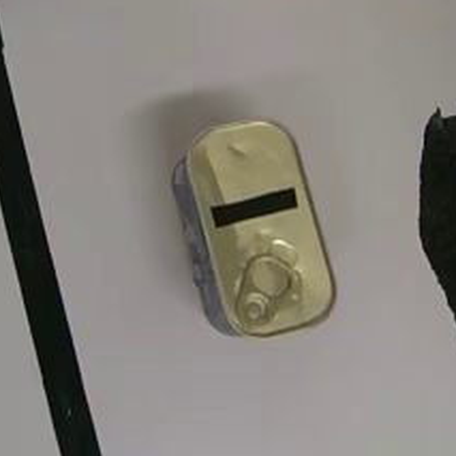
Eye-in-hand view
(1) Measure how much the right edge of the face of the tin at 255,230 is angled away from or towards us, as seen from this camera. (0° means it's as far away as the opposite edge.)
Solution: Away from us by 16 degrees.
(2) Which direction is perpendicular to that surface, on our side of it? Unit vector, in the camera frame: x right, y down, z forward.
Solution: [0.25, -0.13, -0.96]
